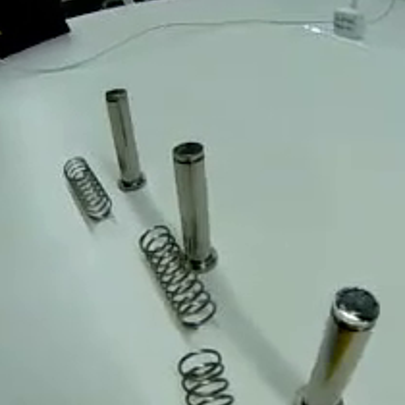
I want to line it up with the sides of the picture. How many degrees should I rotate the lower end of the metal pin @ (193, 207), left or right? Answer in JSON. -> {"turn": "left", "degrees": 6}
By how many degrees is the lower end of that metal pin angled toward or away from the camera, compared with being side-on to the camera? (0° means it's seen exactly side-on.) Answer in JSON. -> {"direction": "away", "degrees": 40}
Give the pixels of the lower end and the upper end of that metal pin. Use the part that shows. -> (200, 271) and (187, 143)
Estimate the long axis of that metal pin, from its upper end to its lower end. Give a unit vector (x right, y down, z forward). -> [0.07, 0.79, 0.61]
